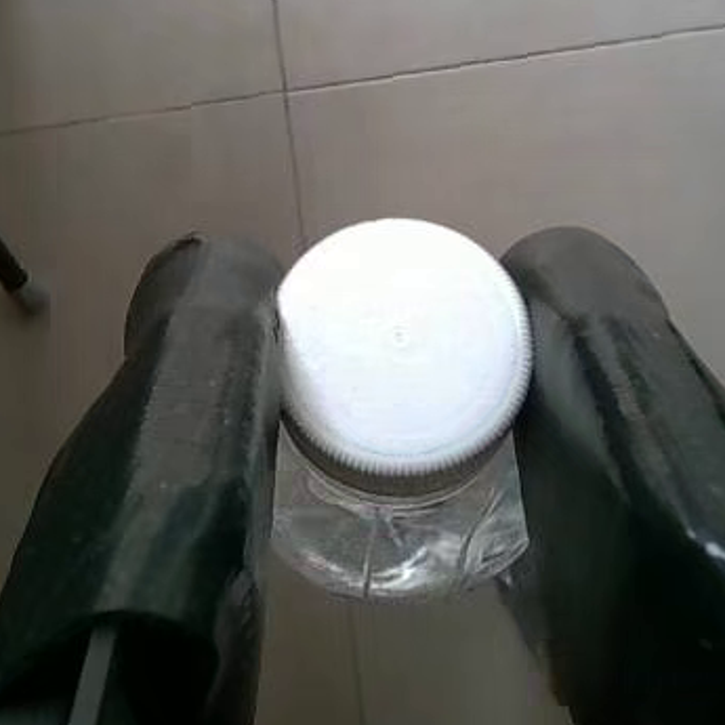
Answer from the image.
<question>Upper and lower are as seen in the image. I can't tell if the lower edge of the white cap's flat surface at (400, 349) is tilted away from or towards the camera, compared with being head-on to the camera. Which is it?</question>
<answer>towards the camera</answer>
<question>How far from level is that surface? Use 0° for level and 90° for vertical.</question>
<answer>30 degrees</answer>
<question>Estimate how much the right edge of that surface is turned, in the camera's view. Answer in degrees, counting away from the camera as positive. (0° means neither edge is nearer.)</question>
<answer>-1</answer>
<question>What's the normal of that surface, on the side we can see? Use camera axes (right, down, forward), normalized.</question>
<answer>(-0.05, -0.37, -0.93)</answer>
